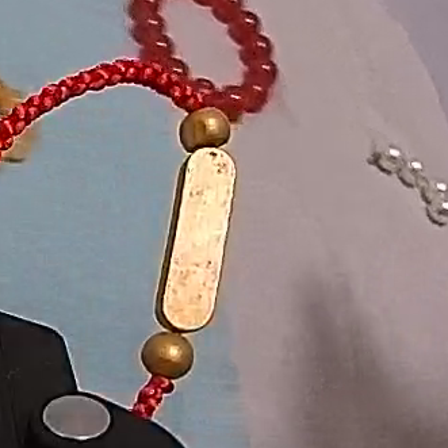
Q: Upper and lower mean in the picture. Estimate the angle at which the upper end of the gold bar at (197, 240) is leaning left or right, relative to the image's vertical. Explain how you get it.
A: Ends: upper (212, 147); lower (179, 332)
Result: 10 deg right
